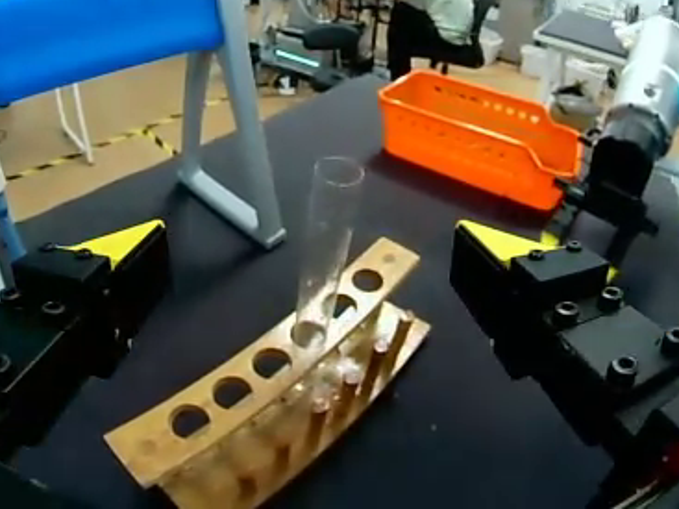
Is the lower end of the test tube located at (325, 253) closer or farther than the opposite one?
farther
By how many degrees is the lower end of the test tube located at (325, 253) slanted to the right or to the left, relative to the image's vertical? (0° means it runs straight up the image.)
11 degrees left
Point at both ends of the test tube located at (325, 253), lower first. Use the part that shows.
(306, 348) and (342, 157)
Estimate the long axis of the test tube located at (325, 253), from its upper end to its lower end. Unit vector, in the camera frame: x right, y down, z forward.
[-0.14, 0.69, 0.71]
